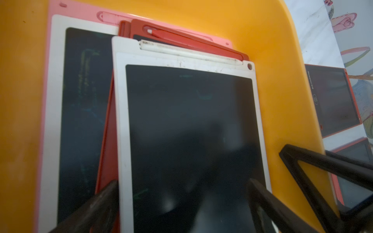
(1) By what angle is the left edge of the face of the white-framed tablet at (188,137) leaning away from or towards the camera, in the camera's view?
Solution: towards the camera by 26 deg
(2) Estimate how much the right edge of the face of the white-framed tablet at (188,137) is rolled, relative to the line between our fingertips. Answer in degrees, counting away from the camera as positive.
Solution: 24
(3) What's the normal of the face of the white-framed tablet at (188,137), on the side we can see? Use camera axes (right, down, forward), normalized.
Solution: [0.42, -0.11, -0.90]
